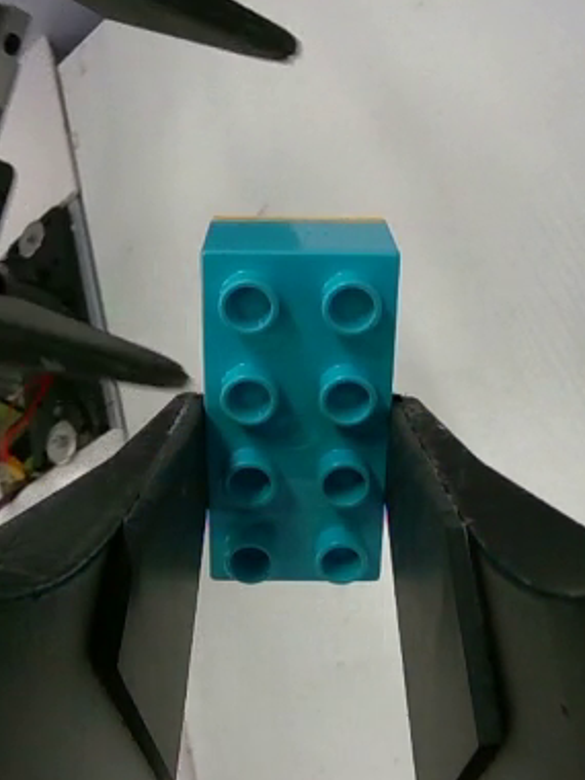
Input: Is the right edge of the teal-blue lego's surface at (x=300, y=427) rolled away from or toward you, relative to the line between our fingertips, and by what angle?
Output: 0°
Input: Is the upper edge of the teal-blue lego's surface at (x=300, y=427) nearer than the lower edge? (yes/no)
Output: yes
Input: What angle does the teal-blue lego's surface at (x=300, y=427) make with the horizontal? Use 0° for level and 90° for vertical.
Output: 50°
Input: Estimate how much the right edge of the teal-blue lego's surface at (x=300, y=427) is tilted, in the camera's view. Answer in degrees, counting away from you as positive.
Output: -1
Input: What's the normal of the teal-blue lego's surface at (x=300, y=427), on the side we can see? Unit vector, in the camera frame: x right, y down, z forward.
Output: x=-0.02, y=0.41, z=-0.91
